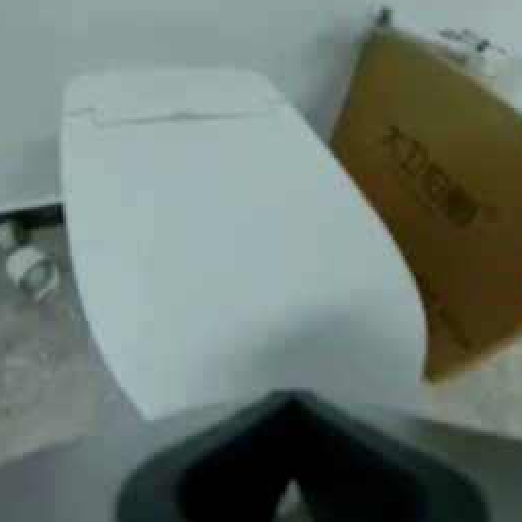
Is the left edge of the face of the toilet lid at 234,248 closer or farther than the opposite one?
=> closer
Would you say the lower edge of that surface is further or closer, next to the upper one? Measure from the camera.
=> closer
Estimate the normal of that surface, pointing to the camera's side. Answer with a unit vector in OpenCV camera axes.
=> x=0.21, y=-0.56, z=-0.80
